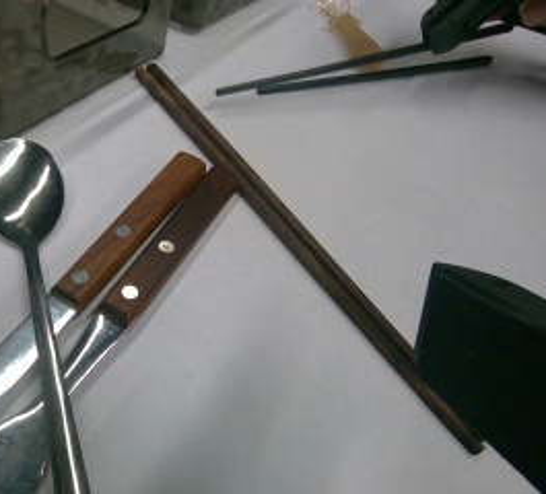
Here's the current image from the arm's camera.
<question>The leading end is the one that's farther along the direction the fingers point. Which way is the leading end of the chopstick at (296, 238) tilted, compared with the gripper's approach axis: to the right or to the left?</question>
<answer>To the left</answer>
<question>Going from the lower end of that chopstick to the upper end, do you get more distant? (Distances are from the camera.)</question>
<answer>Yes</answer>
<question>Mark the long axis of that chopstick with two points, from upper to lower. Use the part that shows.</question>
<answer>(142, 65) and (482, 449)</answer>
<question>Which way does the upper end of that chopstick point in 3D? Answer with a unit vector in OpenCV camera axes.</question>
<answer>[-0.58, -0.72, 0.39]</answer>
